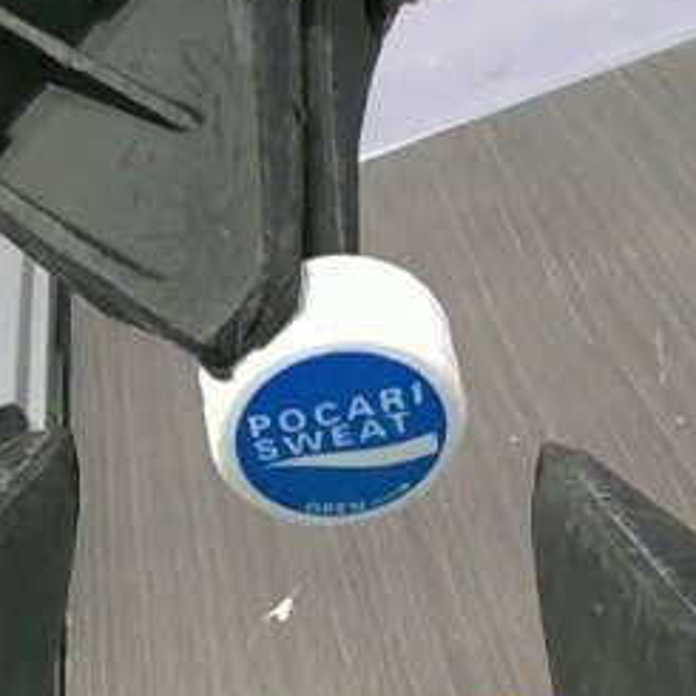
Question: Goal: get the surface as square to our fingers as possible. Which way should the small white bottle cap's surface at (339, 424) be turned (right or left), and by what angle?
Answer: Turn it left by 5°

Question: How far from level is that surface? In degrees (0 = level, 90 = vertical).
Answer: 88°

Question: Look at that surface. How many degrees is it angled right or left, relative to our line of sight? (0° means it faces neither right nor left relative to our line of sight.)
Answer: Right by 7°

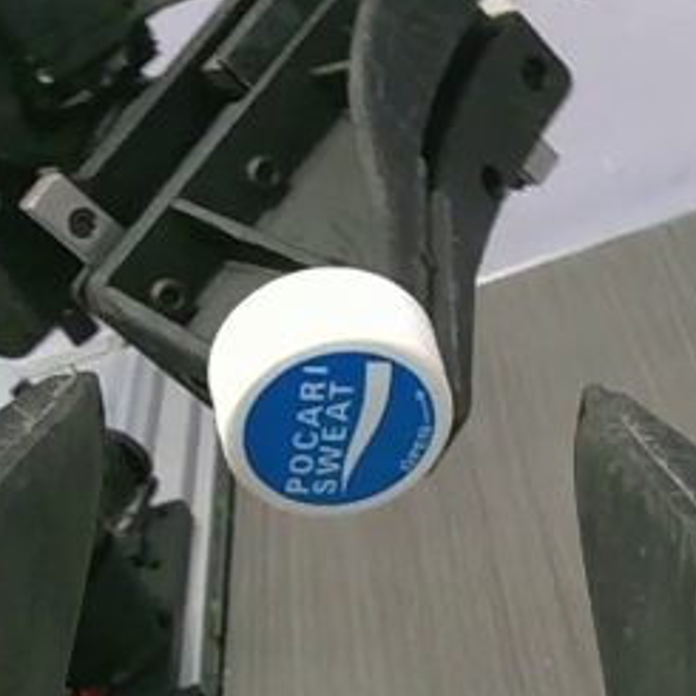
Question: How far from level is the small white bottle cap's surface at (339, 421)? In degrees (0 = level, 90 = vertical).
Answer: 88°

